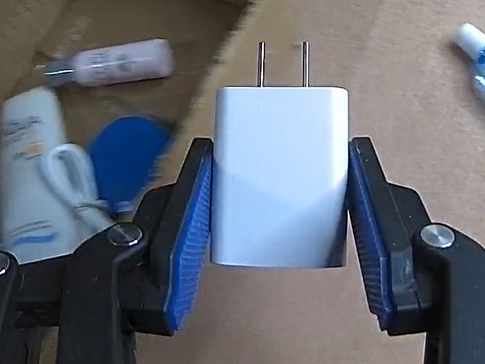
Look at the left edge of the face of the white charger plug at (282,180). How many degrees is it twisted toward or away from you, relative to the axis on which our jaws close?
2 degrees away
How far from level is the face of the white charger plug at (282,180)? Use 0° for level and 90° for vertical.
18 degrees
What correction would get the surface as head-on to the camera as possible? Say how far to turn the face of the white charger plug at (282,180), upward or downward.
turn it 3 degrees up
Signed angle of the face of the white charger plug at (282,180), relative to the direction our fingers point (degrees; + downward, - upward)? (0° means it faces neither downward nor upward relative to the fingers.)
-31
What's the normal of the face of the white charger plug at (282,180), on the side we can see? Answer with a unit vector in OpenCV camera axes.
x=-0.11, y=0.05, z=-0.99
